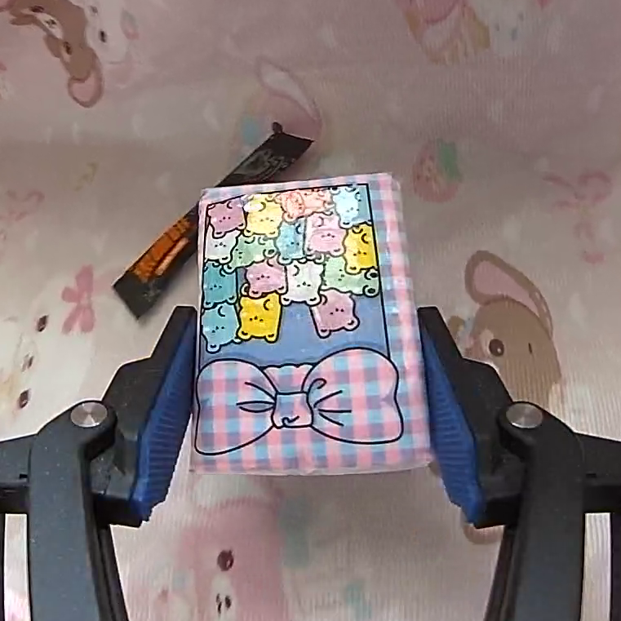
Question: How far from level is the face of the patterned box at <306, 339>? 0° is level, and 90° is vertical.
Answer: 5 deg

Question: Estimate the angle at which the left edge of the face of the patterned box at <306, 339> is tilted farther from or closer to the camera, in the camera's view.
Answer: 7 deg farther from the camera

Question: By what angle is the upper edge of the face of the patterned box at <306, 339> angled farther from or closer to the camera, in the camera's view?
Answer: 16 deg farther from the camera

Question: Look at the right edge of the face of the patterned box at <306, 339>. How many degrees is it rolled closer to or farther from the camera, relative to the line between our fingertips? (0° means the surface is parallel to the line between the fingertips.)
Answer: 7 deg closer to the camera

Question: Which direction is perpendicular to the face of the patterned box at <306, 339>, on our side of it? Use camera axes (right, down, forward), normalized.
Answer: [-0.11, -0.33, -0.94]

